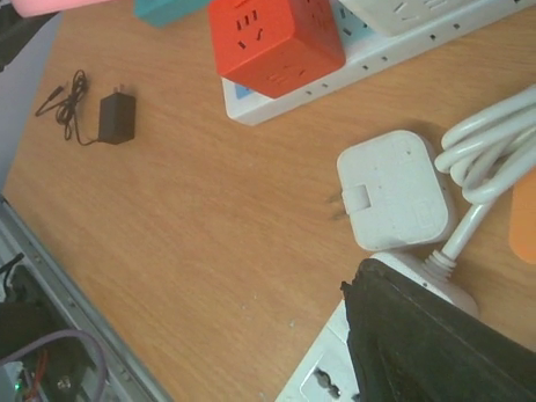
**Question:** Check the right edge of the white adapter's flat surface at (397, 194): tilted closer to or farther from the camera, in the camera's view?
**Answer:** Closer to the camera

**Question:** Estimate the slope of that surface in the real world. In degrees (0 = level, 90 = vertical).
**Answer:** 2 degrees

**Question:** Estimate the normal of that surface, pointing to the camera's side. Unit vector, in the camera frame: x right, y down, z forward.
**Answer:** [-0.61, -0.12, -0.78]

